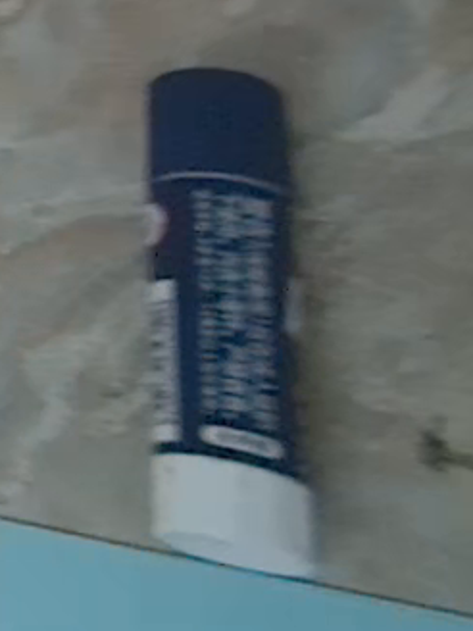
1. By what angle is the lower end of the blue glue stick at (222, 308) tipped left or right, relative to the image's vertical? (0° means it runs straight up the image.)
right by 2°
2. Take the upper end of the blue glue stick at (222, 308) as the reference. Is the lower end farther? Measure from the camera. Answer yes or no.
no
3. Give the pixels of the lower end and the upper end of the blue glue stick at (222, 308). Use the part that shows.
(232, 566) and (212, 68)
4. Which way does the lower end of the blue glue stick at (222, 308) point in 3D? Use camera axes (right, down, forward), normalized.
x=-0.05, y=0.95, z=-0.31
